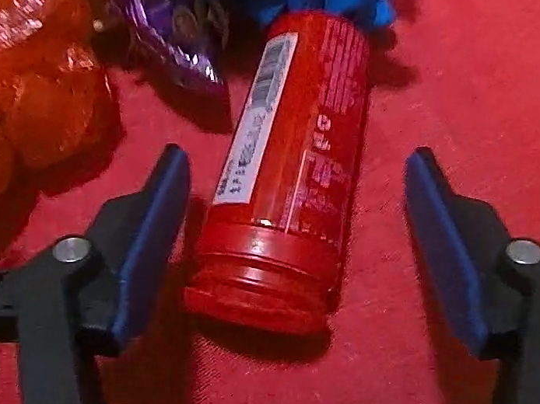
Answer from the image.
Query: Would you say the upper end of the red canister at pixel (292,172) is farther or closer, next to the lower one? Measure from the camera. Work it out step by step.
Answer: Ends: upper (324,12); lower (259,329)
Axis, lower to upper (right, down, forward): [0.20, -0.90, 0.39]
Result: farther
